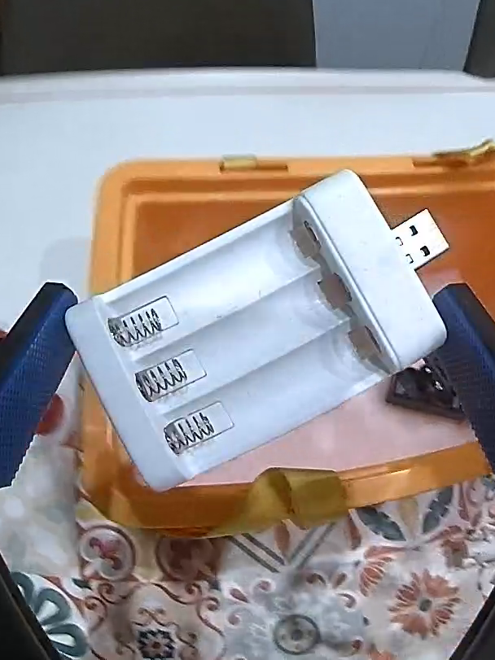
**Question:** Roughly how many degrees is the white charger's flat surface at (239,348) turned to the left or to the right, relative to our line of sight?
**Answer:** Left by 3°.

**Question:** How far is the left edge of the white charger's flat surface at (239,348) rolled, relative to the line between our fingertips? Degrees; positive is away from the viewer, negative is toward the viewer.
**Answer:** 2

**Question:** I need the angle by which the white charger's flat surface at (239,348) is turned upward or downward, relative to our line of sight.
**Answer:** Up by 1°.

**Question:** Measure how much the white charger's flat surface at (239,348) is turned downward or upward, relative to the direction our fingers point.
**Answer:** Up by 39°.

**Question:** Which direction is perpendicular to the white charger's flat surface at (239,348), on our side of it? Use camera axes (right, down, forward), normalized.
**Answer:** (-0.03, -0.06, -1.00)

